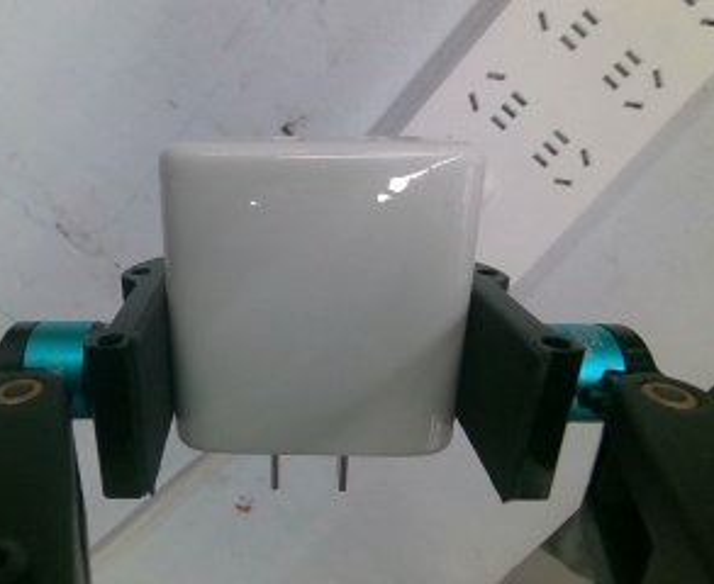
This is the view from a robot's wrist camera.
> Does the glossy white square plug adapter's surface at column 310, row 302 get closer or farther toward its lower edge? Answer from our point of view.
Farther.
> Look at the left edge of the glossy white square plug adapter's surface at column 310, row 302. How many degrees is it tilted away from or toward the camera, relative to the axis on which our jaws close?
2 degrees away.
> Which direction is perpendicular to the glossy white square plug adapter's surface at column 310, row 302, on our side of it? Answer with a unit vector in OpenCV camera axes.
x=0.14, y=0.28, z=-0.95
